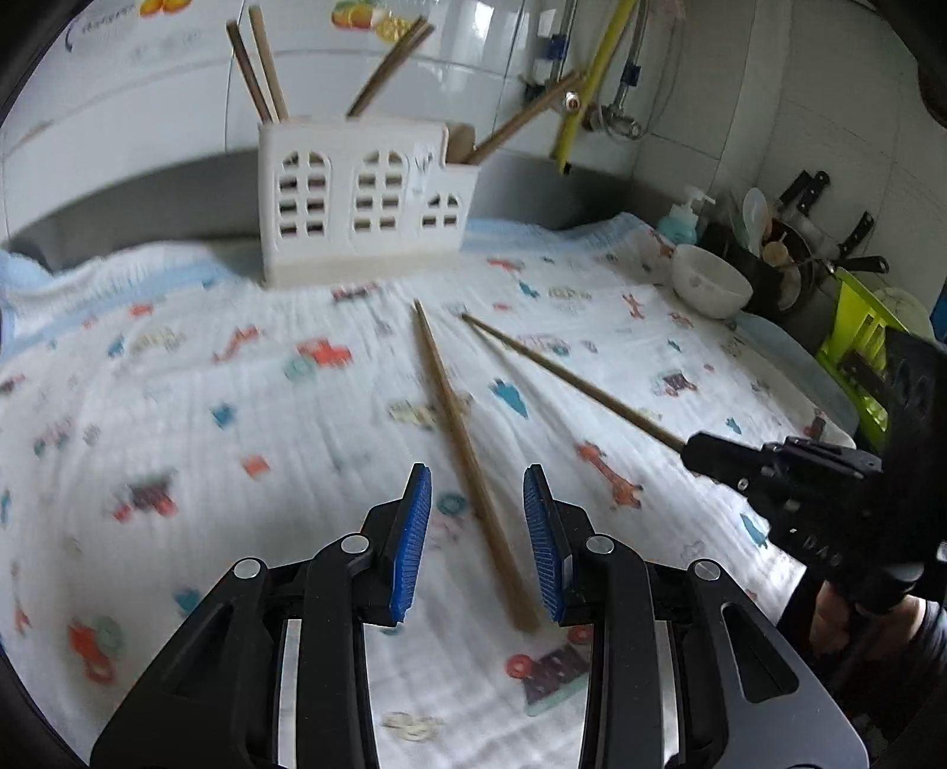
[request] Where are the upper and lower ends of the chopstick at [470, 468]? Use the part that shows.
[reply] [415, 300] and [530, 632]
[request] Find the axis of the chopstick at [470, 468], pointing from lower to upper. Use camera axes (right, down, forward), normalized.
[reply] [-0.29, -0.70, 0.66]
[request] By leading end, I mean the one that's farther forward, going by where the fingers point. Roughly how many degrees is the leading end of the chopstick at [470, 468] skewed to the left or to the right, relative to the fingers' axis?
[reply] 19° left
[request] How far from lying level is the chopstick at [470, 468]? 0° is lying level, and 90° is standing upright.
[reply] 1°
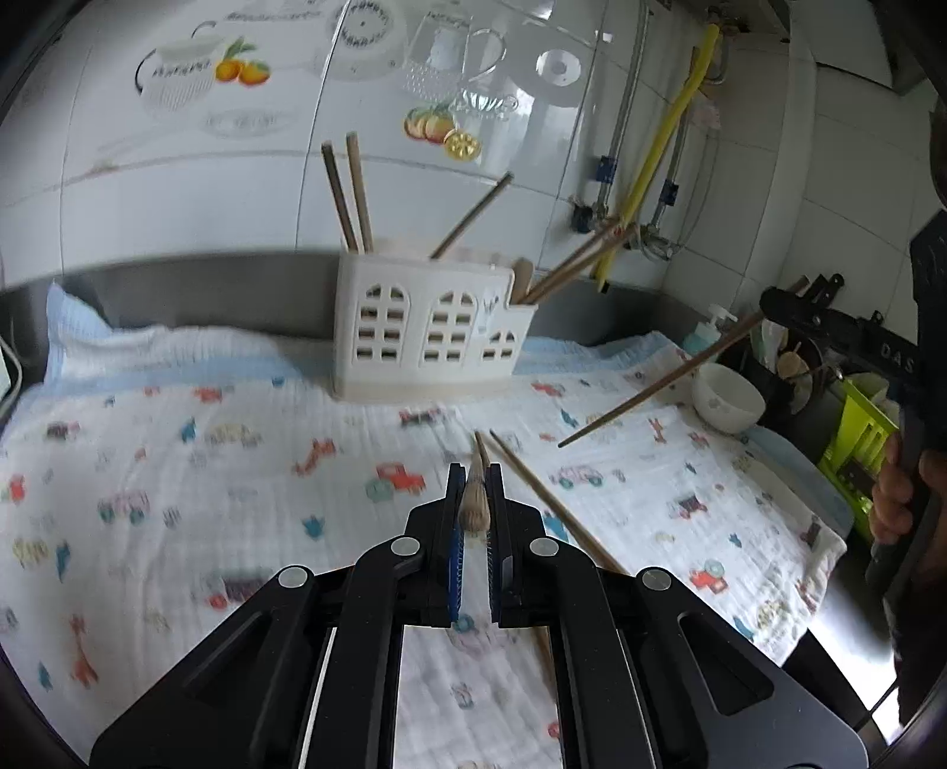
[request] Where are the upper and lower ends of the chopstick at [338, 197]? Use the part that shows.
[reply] [325, 141] and [354, 253]
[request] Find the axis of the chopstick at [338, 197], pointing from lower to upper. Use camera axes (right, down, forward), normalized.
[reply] [-0.01, -0.52, -0.86]
